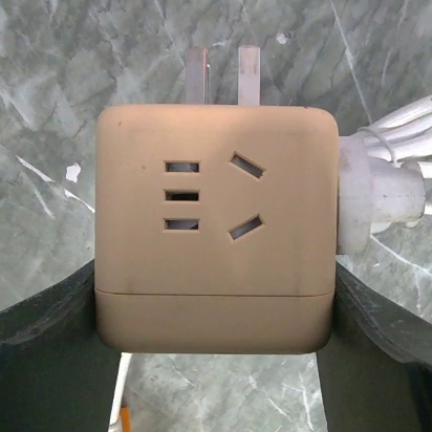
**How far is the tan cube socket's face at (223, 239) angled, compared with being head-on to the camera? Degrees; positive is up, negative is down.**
-7

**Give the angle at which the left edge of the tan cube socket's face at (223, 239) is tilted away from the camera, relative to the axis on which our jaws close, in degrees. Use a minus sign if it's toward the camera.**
-2

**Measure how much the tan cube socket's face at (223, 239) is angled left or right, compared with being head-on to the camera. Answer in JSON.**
{"direction": "none", "degrees": 0}

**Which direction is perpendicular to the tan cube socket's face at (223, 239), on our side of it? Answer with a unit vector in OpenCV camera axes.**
x=-0.02, y=0.08, z=-1.00

